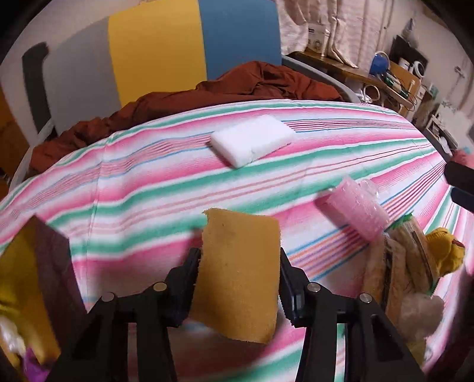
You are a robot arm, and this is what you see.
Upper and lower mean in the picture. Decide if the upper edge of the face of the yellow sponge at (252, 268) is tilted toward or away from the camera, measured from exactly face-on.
away

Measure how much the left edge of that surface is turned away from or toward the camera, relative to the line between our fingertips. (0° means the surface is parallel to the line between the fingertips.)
7 degrees toward

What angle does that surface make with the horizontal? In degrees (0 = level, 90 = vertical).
15 degrees

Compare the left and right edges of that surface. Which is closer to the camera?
left

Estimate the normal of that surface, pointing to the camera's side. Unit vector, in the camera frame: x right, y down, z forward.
x=0.14, y=-0.78, z=-0.61

